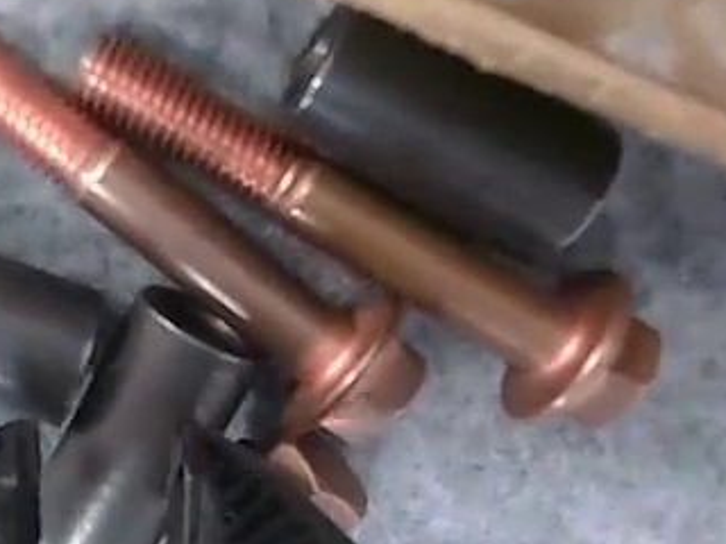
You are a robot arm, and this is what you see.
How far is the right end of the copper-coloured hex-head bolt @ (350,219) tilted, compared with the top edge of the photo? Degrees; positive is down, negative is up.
31
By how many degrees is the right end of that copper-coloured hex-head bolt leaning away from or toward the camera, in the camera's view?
Away from the camera by 7°
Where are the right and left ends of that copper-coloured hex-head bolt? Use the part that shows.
(642,394) and (84,59)
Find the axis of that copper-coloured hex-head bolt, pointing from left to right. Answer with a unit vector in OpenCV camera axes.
x=0.84, y=0.52, z=0.15
